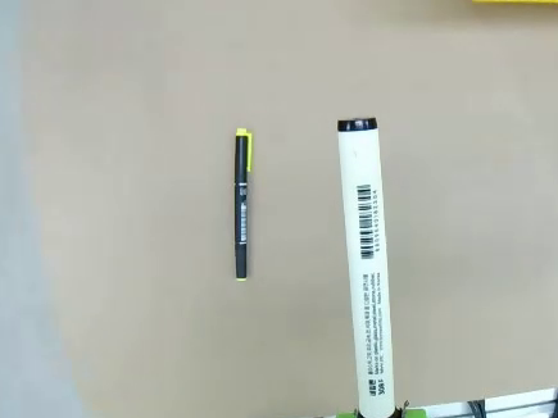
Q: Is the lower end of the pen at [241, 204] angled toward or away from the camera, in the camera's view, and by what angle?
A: away by 4°
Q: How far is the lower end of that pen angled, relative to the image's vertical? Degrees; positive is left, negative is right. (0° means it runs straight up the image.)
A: 1
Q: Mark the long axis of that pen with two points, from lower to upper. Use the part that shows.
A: [240, 280] and [244, 128]
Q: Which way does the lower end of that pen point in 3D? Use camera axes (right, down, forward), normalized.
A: [-0.03, 1.00, 0.08]
